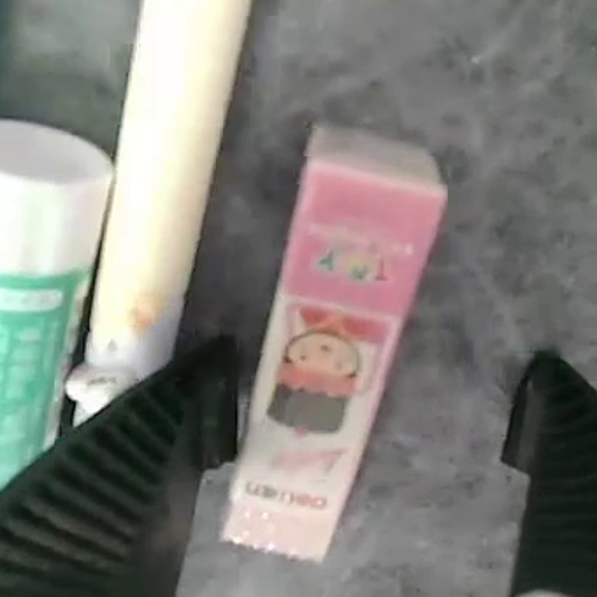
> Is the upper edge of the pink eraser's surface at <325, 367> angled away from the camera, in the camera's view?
No
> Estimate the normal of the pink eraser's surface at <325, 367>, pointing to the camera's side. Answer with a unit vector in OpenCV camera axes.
(-0.04, 0.46, -0.88)
